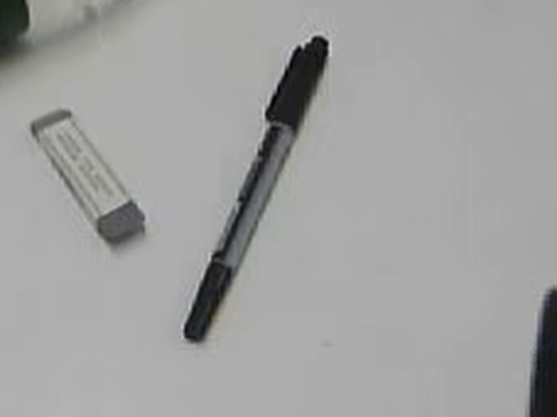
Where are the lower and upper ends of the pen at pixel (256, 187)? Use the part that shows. (192, 342) and (318, 36)
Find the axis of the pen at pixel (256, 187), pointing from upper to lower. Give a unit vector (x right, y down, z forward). x=-0.32, y=0.79, z=-0.52
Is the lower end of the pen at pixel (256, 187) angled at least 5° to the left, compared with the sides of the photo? yes
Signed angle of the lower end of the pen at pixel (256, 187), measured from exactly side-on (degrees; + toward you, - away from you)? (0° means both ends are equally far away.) 32
